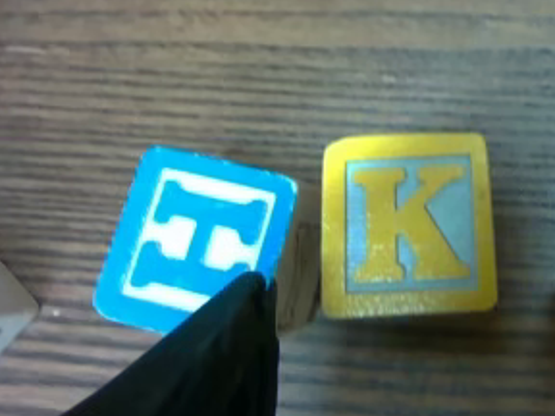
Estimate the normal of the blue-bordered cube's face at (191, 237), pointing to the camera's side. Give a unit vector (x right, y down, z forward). x=-0.32, y=-0.09, z=-0.94
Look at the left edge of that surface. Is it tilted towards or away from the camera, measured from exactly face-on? Away from the camera
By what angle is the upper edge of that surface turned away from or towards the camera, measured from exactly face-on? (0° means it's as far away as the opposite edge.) Away from the camera by 4°
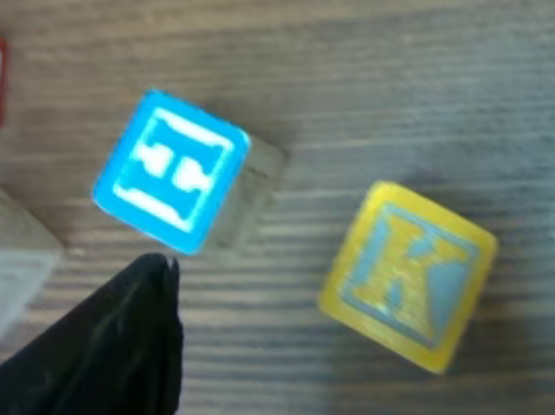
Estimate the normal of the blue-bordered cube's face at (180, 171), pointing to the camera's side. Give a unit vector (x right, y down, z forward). x=-0.30, y=-0.11, z=-0.95
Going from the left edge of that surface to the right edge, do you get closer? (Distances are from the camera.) Yes
